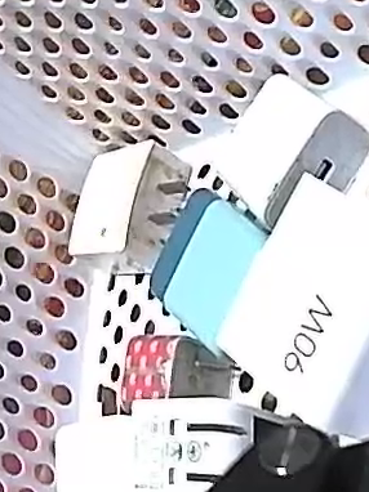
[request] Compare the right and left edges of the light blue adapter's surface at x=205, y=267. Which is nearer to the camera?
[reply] right
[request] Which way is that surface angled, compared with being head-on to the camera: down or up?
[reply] up
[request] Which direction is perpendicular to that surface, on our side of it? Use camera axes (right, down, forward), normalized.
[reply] x=-0.71, y=-0.34, z=-0.61
